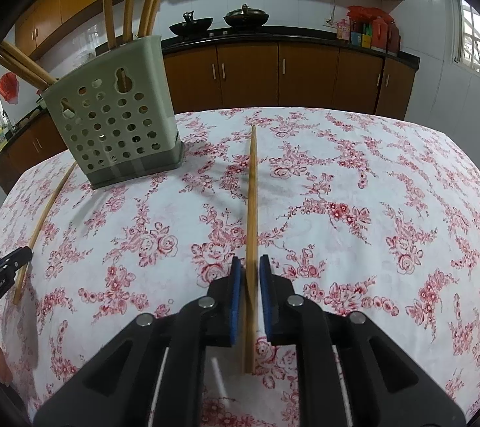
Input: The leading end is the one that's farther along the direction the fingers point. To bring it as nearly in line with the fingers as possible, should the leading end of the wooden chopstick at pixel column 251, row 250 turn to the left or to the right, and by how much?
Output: Turn it 1 deg to the left
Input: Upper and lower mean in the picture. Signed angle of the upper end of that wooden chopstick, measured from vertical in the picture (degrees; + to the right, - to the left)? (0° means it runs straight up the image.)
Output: 1
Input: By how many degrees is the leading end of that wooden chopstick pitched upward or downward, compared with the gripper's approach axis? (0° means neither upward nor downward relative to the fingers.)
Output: 35 deg upward
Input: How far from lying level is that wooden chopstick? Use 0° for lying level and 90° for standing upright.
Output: 1 deg
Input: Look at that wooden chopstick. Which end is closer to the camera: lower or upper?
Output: The lower end
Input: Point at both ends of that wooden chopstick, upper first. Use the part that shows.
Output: column 253, row 124 and column 249, row 373
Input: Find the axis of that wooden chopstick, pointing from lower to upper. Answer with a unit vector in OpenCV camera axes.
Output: x=0.05, y=-0.76, z=0.65
